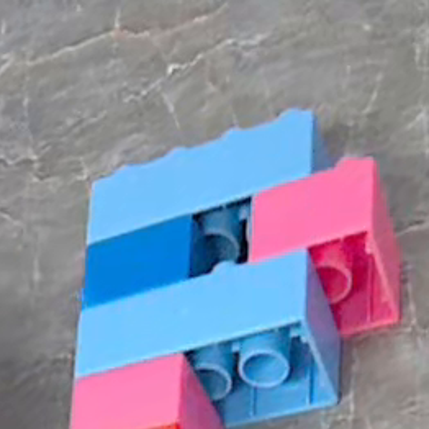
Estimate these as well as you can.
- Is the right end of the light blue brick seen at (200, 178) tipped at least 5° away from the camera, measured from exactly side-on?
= No
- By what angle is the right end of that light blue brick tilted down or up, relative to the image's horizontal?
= Up by 18°
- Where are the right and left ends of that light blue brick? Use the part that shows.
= (322, 139) and (83, 216)
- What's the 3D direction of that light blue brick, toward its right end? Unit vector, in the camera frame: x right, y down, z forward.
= x=0.93, y=-0.22, z=-0.30
